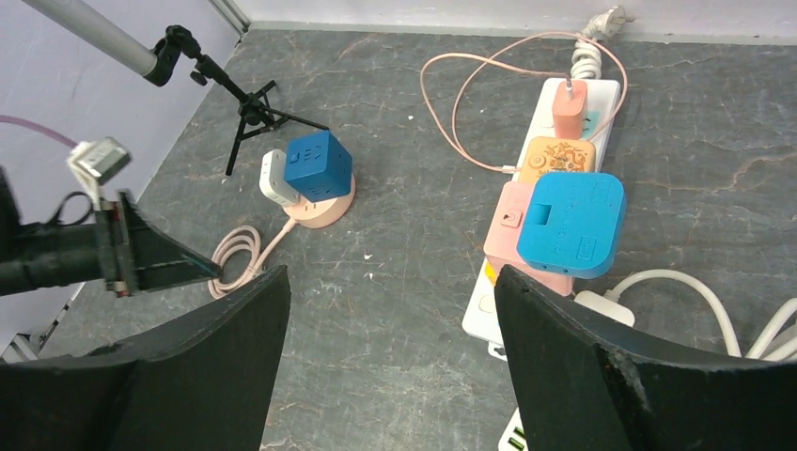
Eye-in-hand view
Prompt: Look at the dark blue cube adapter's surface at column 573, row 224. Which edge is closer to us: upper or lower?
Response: the lower edge

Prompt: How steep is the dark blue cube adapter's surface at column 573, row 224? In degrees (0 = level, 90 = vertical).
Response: 9 deg

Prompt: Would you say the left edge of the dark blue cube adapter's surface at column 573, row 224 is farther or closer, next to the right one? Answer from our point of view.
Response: farther

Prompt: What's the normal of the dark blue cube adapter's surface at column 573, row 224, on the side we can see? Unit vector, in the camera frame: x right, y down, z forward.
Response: x=-0.50, y=-0.44, z=-0.75

